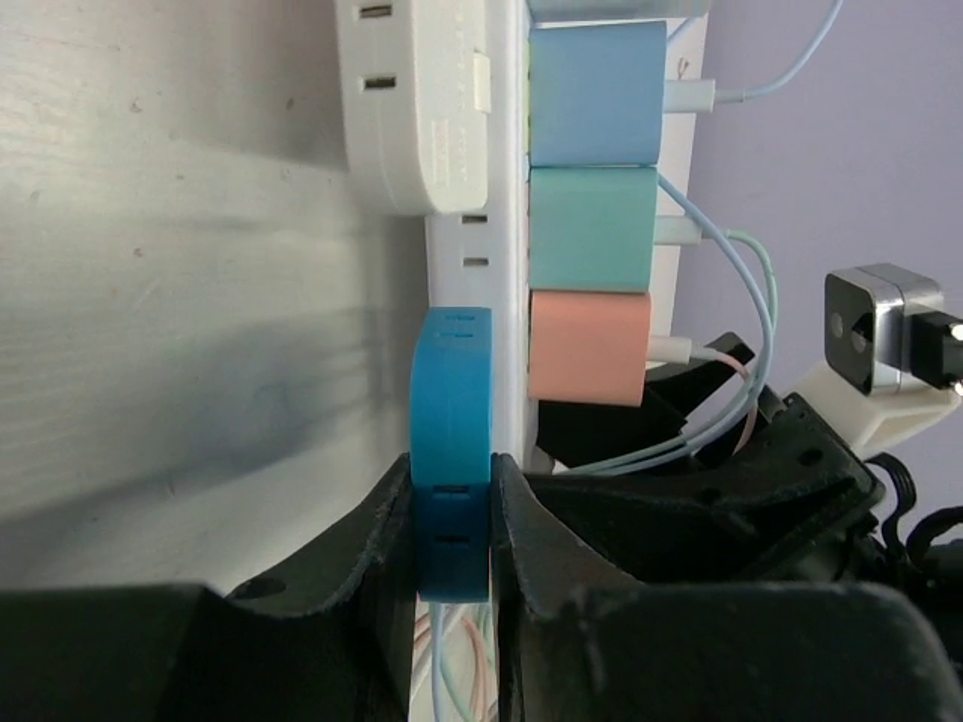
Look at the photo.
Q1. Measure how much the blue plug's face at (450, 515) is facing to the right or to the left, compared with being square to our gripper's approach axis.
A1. right by 3°

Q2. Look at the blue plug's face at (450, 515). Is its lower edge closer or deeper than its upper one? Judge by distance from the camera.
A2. deeper

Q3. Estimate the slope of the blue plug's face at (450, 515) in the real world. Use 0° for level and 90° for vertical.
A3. 58°

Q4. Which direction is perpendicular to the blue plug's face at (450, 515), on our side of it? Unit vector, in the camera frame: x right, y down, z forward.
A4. [0.03, 0.20, -0.98]

